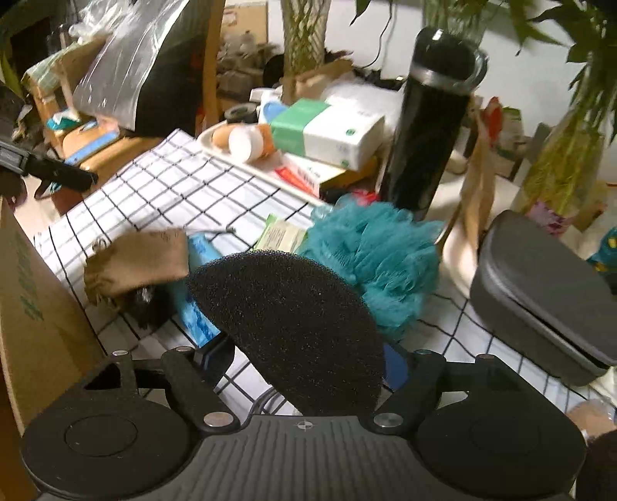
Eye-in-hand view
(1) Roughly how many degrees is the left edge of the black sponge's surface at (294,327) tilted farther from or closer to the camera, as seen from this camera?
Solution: 3 deg farther
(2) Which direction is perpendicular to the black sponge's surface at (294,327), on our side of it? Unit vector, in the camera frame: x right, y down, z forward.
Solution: (0.00, -0.05, -1.00)
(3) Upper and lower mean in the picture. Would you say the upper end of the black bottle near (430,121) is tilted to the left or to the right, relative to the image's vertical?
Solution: right
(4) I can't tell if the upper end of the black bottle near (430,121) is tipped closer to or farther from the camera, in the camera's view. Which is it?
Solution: closer
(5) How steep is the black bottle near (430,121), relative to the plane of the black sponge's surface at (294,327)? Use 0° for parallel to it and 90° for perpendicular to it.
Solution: 55 deg
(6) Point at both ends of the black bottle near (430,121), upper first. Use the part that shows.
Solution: (453,32) and (400,211)
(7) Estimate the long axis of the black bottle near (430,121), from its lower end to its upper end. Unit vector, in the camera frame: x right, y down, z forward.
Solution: (0.04, -0.62, -0.79)
